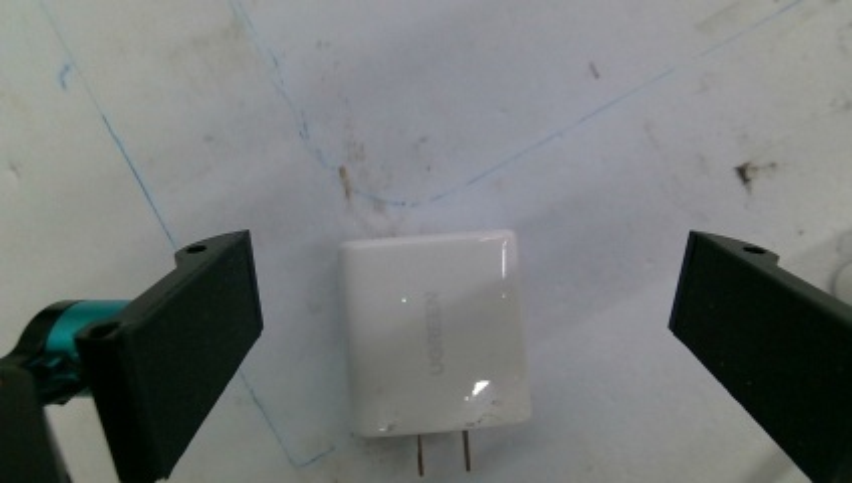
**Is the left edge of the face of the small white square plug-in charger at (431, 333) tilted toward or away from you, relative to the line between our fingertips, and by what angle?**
0 deg

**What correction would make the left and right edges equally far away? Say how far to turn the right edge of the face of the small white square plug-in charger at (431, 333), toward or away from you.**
turn it 1 deg toward me

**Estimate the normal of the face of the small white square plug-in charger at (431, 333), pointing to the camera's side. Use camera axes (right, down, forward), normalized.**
(0.01, -0.11, -0.99)

